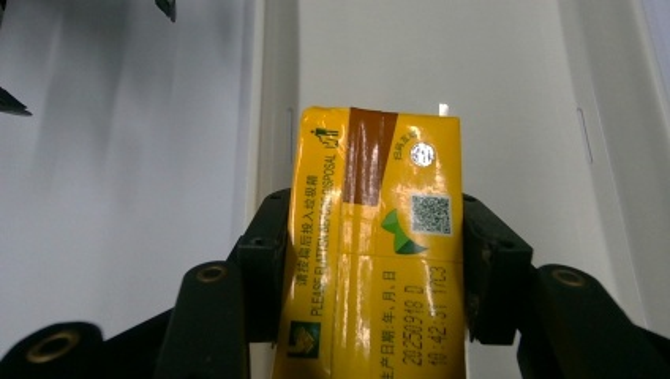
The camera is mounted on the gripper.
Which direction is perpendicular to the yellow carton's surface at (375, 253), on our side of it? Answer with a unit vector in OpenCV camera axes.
(-0.02, -0.31, -0.95)
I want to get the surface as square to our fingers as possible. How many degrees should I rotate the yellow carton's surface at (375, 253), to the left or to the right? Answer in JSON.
{"turn": "right", "degrees": 2}
